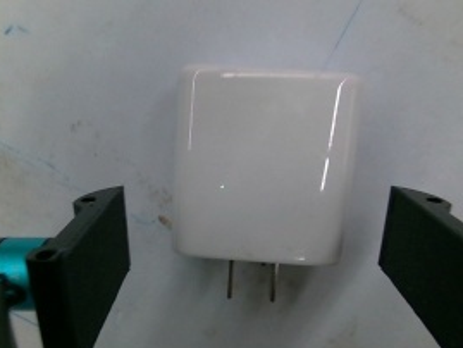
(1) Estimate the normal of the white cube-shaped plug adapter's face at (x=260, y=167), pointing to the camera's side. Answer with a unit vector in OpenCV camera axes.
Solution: x=-0.03, y=0.06, z=-1.00
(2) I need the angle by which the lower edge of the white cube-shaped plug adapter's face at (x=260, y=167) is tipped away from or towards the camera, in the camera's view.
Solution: Away from the camera by 2°.
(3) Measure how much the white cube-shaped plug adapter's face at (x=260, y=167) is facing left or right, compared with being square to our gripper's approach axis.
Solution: Left by 3°.
